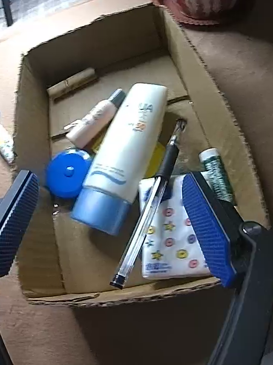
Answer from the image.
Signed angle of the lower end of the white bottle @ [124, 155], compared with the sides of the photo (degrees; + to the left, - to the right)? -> 24
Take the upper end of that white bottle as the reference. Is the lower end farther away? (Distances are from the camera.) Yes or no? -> No.
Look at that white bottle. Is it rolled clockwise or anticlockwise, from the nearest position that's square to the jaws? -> Clockwise.
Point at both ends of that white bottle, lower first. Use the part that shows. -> [91, 227] and [155, 82]
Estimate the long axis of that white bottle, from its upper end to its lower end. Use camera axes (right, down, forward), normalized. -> x=-0.36, y=0.90, z=-0.25
